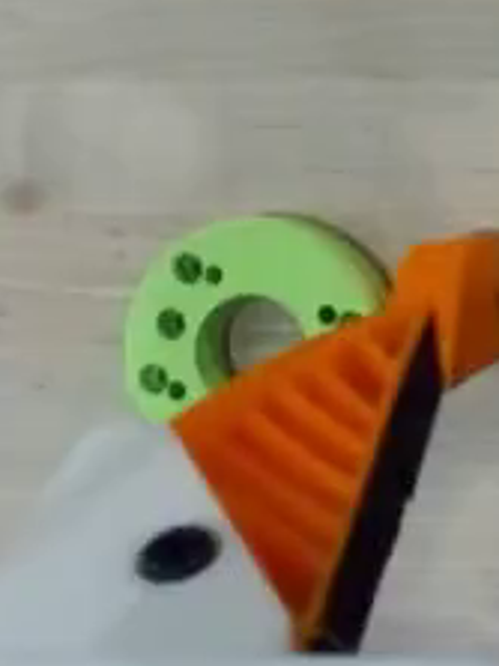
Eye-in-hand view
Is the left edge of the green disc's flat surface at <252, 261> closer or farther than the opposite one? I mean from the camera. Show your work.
Normal (right, down, forward): (-0.41, 0.10, -0.90)
Result: Farther
